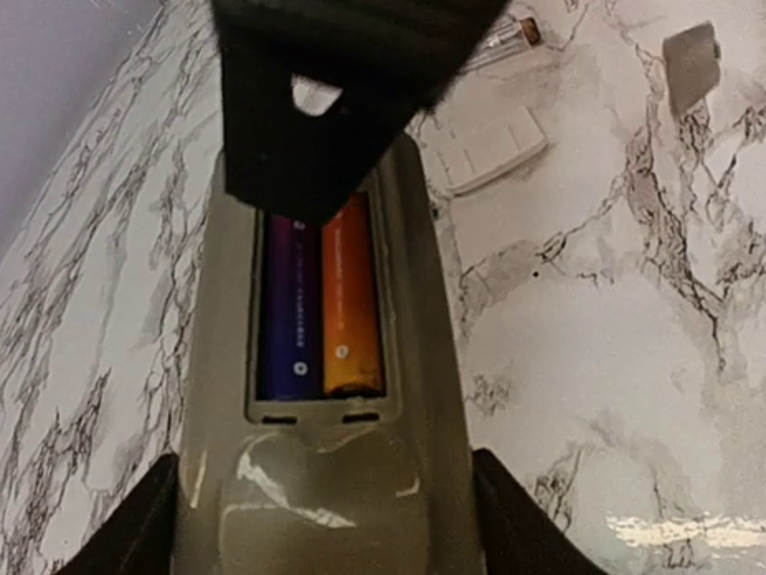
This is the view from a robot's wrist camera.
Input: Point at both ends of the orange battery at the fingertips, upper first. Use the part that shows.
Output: (343, 194) and (354, 396)
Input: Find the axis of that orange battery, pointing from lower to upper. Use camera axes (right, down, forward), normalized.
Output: [-0.08, -0.84, 0.54]
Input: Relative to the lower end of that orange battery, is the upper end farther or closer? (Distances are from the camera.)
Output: Farther.
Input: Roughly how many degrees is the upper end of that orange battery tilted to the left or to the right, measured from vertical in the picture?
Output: Left by 3°.
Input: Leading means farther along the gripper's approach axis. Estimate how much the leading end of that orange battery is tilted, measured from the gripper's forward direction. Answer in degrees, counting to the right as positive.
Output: -1
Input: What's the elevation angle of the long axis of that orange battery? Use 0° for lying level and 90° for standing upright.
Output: 1°.
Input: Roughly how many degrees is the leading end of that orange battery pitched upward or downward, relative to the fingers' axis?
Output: Up by 23°.
